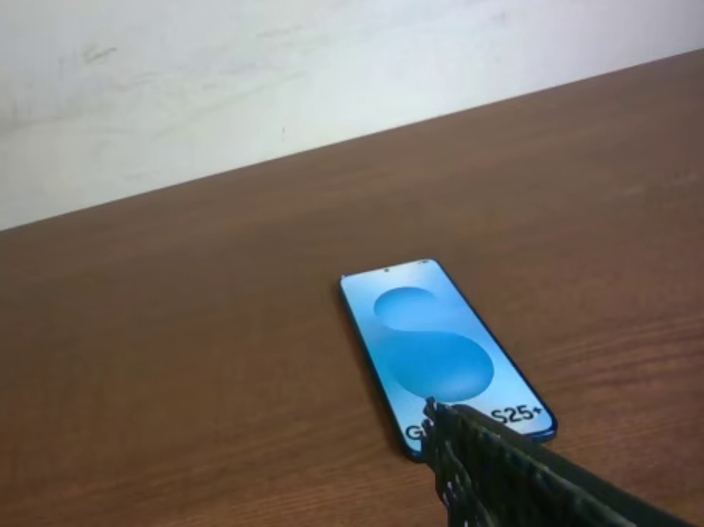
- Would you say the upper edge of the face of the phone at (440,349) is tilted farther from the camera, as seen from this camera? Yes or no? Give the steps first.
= Normal (right, down, forward): x=-0.11, y=-0.80, z=-0.59
Result: yes
